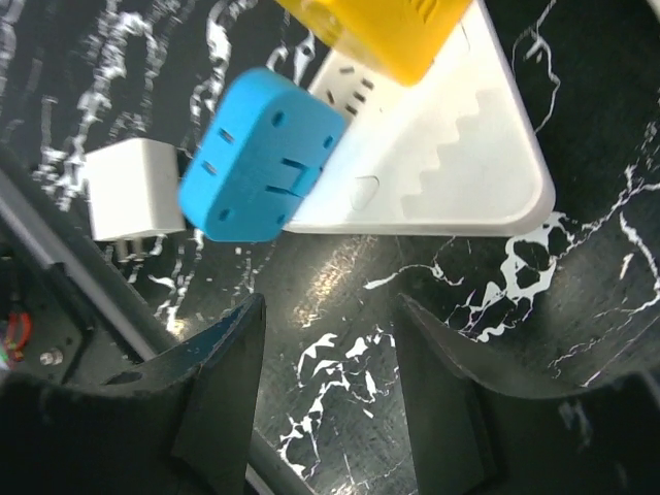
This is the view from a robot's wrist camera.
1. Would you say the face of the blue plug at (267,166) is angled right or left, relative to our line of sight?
Right.
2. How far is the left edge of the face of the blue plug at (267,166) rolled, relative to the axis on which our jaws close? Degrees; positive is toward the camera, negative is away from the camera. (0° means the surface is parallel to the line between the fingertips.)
45
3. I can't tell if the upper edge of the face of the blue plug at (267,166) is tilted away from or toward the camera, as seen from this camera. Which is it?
Toward the camera.
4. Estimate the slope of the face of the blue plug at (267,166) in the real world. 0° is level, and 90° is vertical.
86 deg.
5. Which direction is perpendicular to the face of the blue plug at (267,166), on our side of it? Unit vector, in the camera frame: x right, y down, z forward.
(0.71, 0.59, -0.38)
